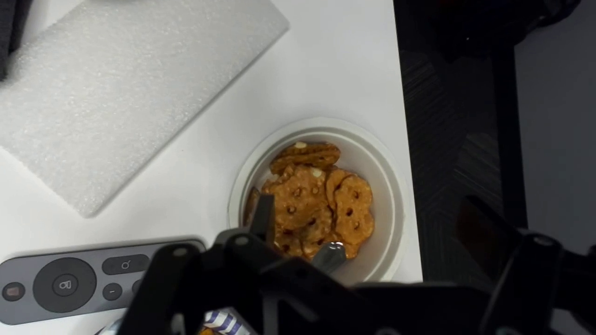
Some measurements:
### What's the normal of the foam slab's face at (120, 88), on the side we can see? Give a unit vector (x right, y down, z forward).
[0.38, -0.01, -0.93]

